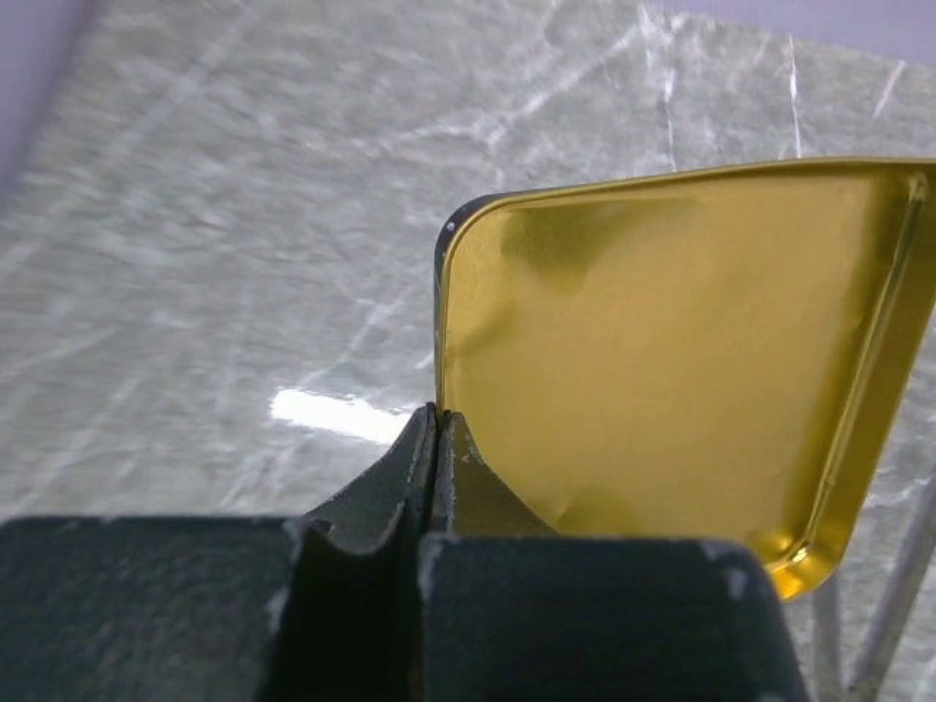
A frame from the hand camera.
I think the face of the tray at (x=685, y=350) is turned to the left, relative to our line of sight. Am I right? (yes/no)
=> no
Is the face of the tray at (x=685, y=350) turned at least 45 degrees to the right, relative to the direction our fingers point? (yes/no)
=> no
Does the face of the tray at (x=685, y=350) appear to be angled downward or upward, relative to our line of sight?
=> down
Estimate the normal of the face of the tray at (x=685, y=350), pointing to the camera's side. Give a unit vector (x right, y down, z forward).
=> (0.36, 0.40, -0.84)
